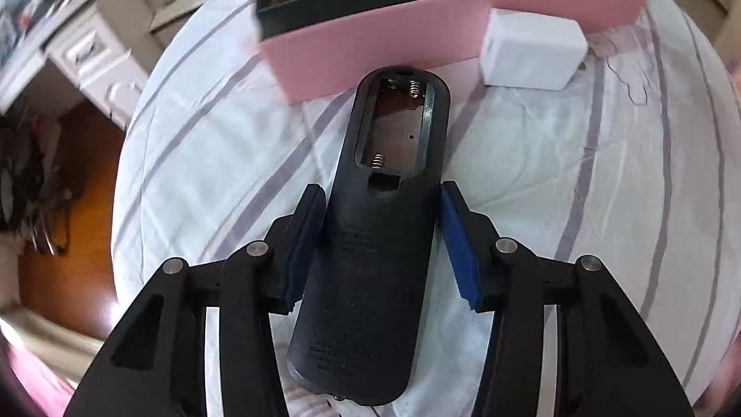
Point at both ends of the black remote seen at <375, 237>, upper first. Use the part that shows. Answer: <406, 65> and <341, 401>
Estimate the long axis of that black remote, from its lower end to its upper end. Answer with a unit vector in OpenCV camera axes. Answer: x=0.19, y=-0.95, z=0.26
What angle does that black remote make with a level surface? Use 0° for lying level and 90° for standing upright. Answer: 0 deg
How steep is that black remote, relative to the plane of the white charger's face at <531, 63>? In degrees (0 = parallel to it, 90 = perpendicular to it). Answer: 85 deg
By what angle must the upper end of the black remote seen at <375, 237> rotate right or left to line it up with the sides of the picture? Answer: Turn it 11 deg left
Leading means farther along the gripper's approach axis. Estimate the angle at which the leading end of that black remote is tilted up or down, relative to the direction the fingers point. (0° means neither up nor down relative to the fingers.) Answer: 41 deg up
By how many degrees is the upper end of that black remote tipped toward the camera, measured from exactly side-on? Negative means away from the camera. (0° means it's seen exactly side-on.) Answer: -14
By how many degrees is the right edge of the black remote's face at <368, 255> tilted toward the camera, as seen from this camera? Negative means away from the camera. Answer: 4
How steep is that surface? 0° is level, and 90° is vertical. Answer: 2 deg
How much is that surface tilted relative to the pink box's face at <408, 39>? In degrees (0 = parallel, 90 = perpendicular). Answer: 88 deg
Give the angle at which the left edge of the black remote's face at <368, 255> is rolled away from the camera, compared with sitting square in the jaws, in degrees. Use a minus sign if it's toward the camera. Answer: 3
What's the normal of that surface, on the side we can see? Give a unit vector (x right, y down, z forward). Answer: x=-0.06, y=-0.28, z=-0.96
